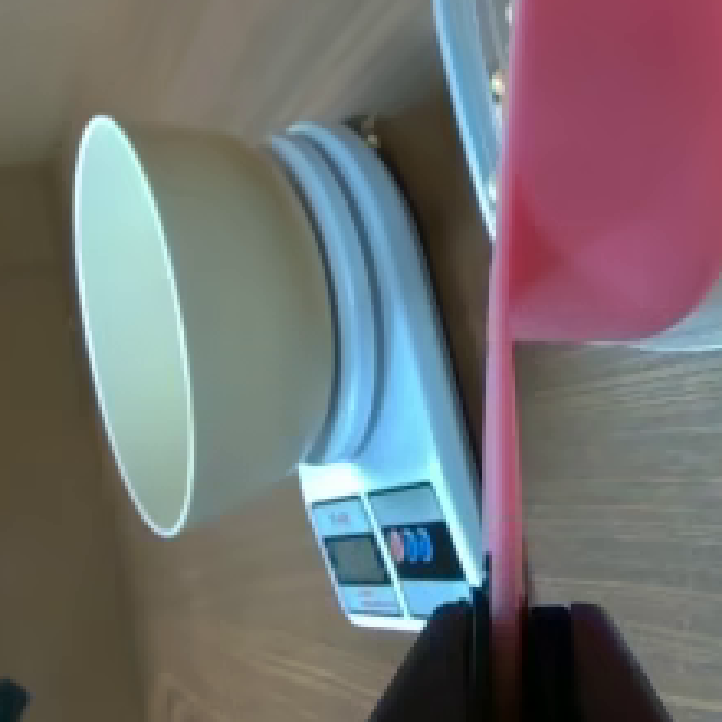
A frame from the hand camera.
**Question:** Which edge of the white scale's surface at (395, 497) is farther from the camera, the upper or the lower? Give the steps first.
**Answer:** Normal (right, down, forward): [-0.87, 0.28, -0.40]
Result: The lower edge.

